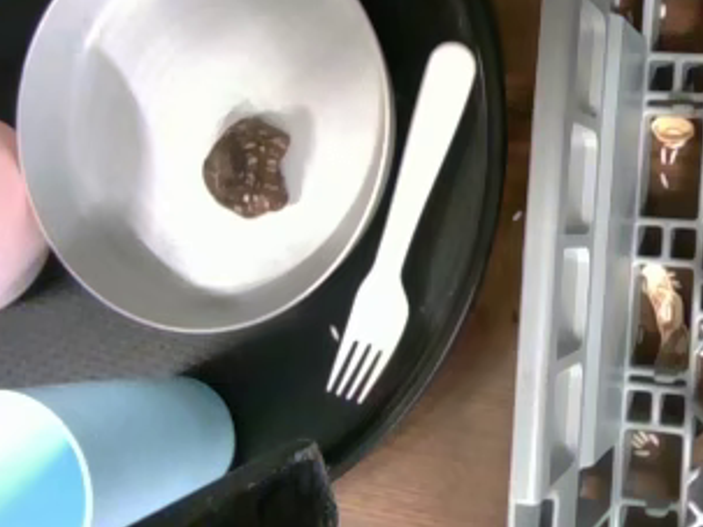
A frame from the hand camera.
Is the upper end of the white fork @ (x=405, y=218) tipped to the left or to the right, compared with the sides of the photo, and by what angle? Right by 16 degrees.
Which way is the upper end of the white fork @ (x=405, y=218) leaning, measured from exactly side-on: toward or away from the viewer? Toward.
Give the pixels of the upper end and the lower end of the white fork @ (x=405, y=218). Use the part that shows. (x=456, y=43) and (x=352, y=401)
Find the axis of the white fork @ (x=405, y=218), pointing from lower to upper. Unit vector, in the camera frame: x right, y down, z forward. (0.24, -0.94, -0.24)
